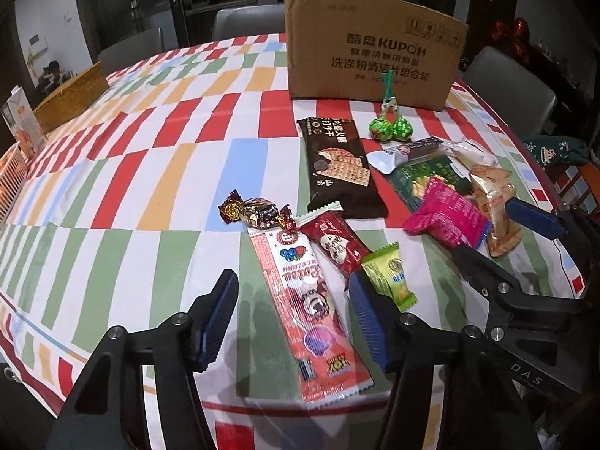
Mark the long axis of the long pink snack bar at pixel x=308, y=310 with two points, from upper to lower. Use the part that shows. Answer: x=274, y=219 and x=343, y=398
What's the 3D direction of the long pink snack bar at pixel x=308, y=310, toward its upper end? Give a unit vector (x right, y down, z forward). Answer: (-0.34, -0.79, 0.51)
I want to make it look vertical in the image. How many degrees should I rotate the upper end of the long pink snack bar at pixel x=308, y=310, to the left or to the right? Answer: Turn it 21 deg to the right.
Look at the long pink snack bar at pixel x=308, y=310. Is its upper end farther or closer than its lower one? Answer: Farther.
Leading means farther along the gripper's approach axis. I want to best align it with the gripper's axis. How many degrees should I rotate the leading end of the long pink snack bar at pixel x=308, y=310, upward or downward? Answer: Turn it 39 deg downward.
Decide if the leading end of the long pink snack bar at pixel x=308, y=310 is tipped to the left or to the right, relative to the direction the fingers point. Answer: To the left.
